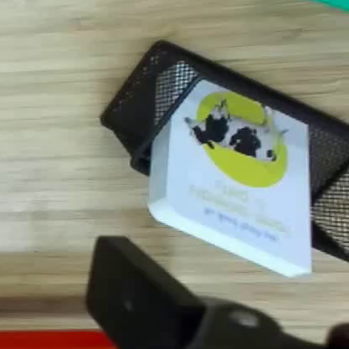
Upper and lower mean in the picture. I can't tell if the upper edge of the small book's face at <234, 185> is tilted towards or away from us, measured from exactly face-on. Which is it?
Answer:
Away.
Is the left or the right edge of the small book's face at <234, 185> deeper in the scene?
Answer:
Right.
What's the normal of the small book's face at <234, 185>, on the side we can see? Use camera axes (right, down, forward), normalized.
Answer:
(0.67, -0.37, -0.64)
